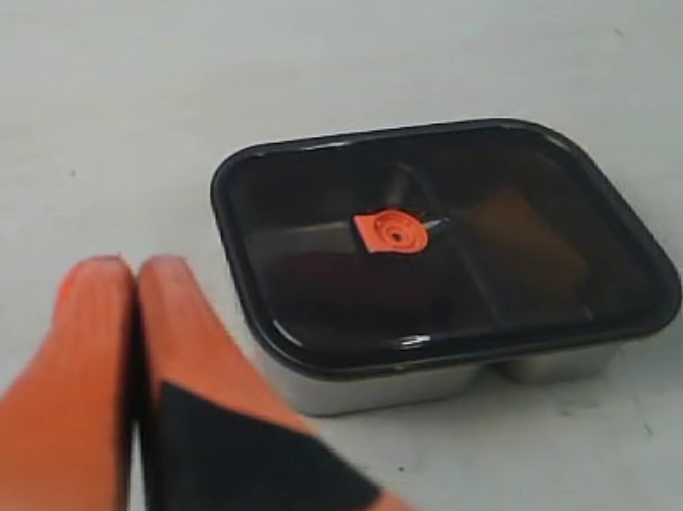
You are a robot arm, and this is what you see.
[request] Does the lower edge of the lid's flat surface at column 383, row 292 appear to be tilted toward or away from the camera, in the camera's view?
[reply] Toward.
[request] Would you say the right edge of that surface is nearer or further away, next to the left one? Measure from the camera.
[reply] Further away.
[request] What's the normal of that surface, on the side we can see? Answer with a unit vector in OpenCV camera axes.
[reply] [0.17, -0.66, -0.73]
